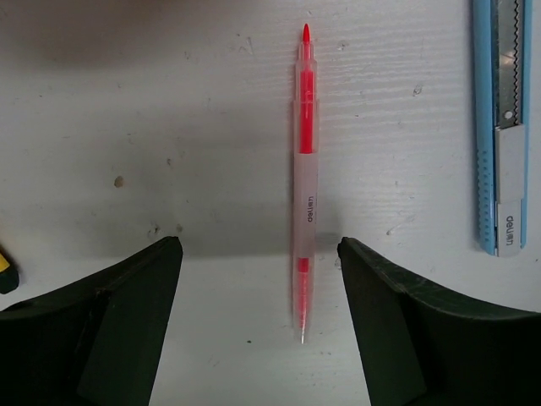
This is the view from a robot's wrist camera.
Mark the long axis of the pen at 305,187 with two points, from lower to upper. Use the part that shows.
302,342 and 307,24

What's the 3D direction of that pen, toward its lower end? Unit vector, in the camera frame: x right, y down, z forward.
[0.03, 0.91, 0.41]

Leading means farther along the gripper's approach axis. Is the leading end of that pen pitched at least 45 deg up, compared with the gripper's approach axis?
yes

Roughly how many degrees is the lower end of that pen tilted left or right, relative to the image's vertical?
1 deg left

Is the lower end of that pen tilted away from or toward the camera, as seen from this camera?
away from the camera

